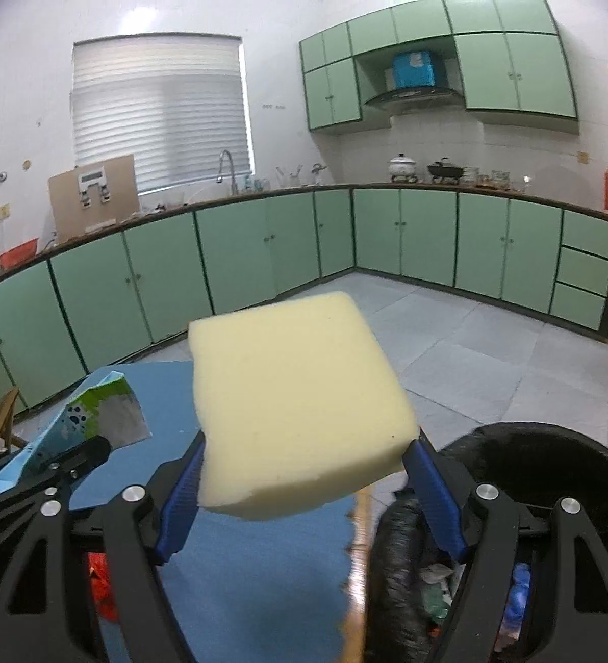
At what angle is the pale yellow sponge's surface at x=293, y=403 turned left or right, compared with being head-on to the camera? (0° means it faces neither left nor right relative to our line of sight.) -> 5° left.
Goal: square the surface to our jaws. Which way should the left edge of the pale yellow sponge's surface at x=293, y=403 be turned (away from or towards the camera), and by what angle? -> Turn it 2° towards the camera.
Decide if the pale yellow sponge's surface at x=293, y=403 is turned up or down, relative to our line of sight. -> Up.
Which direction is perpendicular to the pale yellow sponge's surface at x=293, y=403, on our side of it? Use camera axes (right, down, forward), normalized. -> x=-0.05, y=-0.66, z=-0.75
